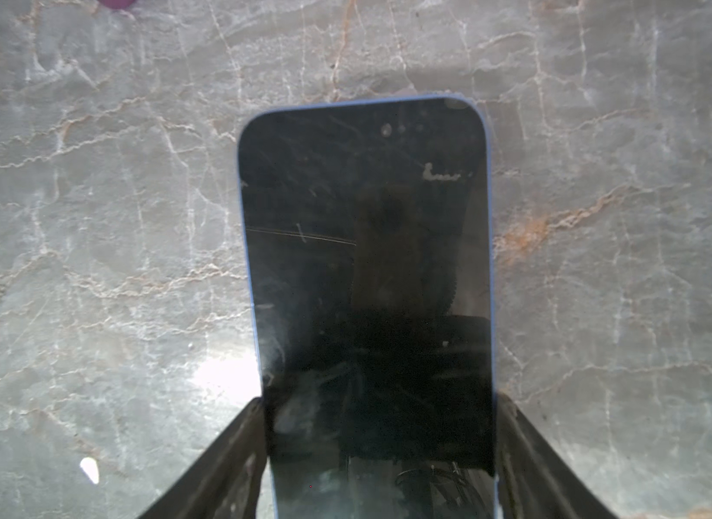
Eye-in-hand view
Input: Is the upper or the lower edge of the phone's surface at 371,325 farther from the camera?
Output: The lower edge.
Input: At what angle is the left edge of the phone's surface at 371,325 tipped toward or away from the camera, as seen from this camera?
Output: 3 degrees away from the camera.
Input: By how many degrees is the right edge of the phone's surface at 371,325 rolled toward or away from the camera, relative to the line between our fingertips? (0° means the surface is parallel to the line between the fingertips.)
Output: 2 degrees toward the camera.
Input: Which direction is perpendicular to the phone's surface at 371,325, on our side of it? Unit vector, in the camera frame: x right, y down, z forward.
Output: [-0.11, 0.12, -0.99]
